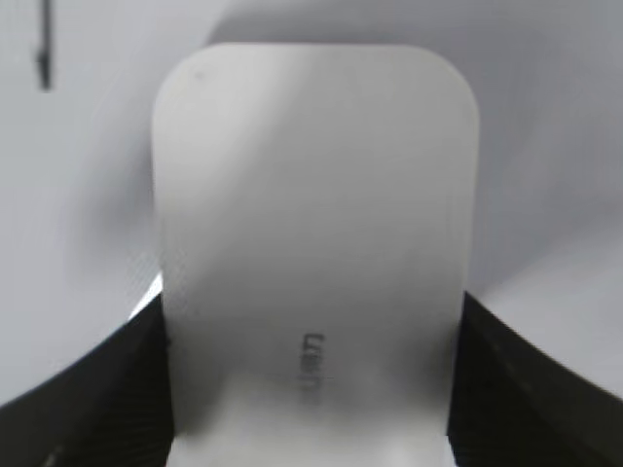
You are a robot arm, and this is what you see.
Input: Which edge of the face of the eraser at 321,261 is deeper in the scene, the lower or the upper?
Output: lower
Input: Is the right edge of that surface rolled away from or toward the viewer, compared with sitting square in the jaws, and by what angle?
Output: toward by 1°
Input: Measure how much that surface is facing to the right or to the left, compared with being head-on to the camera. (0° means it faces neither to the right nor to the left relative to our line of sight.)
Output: right by 2°
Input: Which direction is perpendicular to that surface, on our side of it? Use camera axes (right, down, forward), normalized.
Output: (0.02, 0.28, -0.96)
